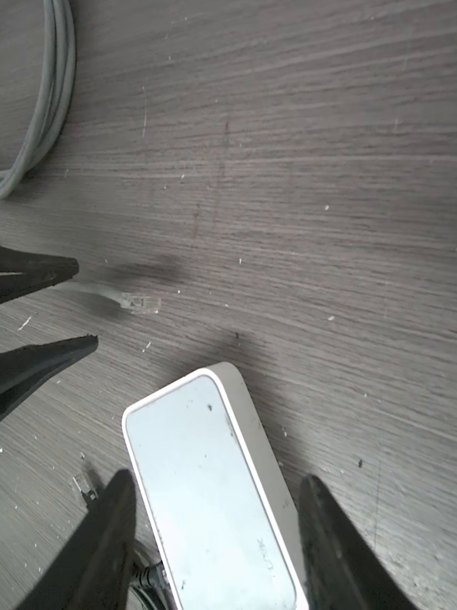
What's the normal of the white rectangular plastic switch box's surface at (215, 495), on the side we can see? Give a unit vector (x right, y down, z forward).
[-0.49, 0.03, -0.87]
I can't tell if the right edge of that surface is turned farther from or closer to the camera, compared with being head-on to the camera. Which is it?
closer
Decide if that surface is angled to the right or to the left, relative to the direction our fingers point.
left
